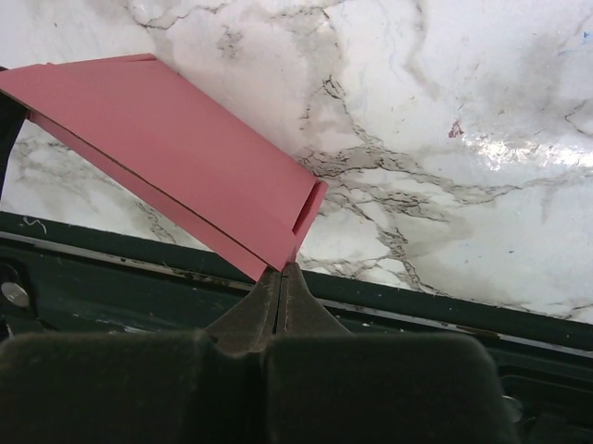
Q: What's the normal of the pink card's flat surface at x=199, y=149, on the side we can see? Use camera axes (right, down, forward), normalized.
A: (0.54, -0.69, -0.47)
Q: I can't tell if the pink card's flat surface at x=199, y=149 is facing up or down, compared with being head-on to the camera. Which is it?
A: Up.
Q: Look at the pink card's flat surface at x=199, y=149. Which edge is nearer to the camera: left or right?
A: Left.
